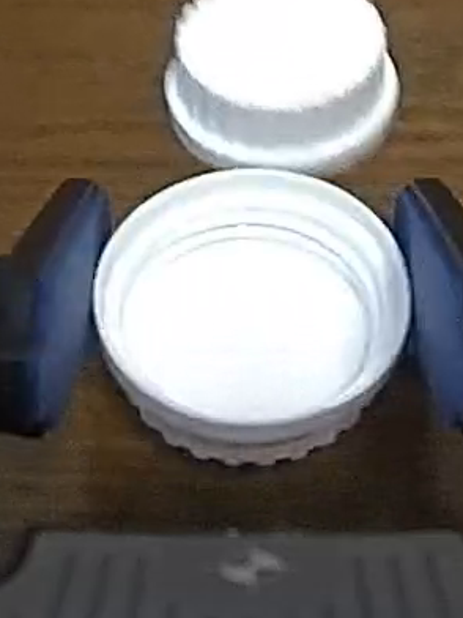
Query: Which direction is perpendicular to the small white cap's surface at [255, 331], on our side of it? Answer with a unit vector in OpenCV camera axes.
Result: [0.03, -0.48, -0.88]
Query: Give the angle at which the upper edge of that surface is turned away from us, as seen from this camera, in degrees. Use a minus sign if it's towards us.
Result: 27
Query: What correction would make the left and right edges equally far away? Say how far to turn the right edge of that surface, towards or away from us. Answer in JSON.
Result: {"turn": "towards", "degrees": 3}
